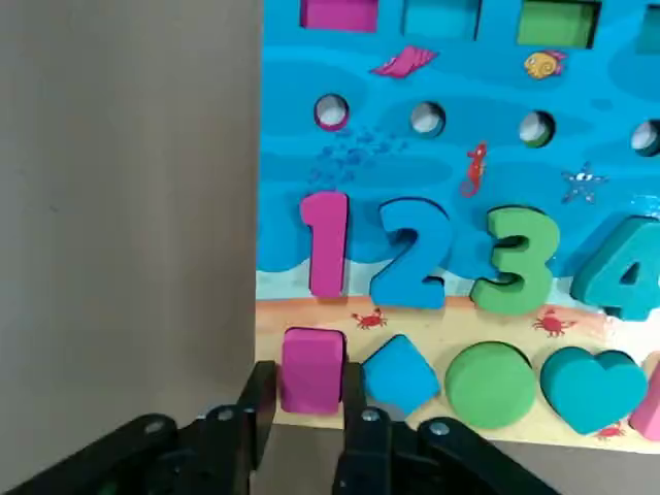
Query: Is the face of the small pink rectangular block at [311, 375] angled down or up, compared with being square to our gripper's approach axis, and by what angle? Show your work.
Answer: Normal (right, down, forward): (-0.01, 0.16, -0.99)
Fingers: (0.02, -0.11, 0.99)
Result: 3 deg down
